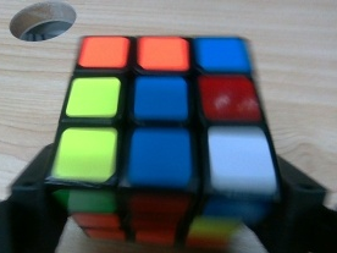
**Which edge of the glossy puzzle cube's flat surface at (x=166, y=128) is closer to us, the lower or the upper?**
lower

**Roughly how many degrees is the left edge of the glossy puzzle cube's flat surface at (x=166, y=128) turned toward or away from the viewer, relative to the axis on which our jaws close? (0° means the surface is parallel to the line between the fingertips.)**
3 degrees away

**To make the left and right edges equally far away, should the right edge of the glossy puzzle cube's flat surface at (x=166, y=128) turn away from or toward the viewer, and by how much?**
turn it 5 degrees toward the viewer

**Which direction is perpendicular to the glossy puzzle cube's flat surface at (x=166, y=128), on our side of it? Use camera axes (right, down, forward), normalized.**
(0.08, -0.57, -0.82)

